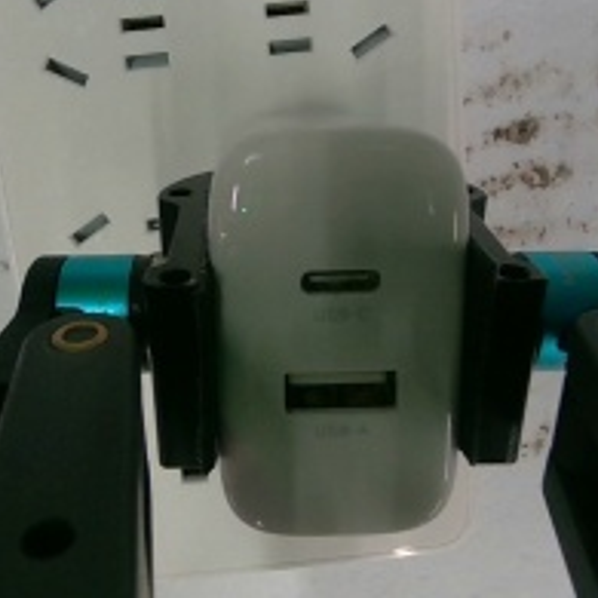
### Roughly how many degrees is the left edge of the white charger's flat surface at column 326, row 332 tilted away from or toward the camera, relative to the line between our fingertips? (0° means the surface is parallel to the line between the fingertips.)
0°

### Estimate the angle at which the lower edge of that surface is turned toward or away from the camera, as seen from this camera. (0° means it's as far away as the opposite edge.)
away by 16°

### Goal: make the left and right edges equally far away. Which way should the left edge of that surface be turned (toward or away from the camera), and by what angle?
turn it away from the camera by 7°

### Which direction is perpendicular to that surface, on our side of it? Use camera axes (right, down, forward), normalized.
(0.08, 0.22, -0.97)

